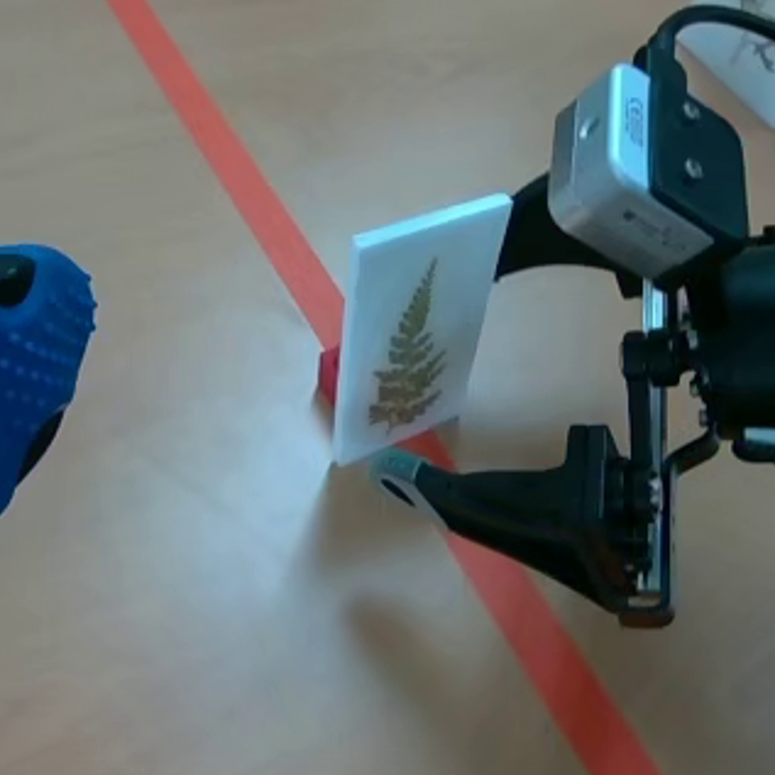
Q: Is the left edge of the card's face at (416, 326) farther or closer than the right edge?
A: Closer
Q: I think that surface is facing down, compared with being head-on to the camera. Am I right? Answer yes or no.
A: Yes
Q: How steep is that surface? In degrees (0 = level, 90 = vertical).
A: 85°
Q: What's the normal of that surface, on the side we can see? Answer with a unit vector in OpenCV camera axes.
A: (0.46, 0.73, -0.50)
